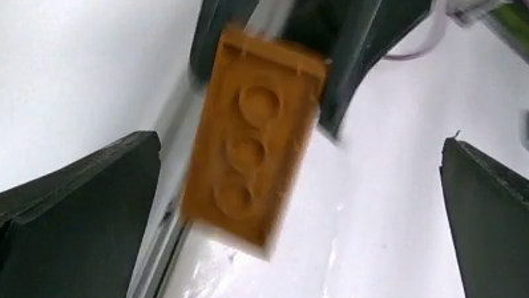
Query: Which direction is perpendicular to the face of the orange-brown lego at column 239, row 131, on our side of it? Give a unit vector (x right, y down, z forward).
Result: x=-0.28, y=0.28, z=-0.92
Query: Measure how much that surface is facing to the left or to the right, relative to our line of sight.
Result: 19 deg left
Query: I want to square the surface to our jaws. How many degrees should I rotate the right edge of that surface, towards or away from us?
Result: Turn it 10 deg away from us
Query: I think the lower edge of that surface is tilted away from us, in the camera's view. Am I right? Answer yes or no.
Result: Yes
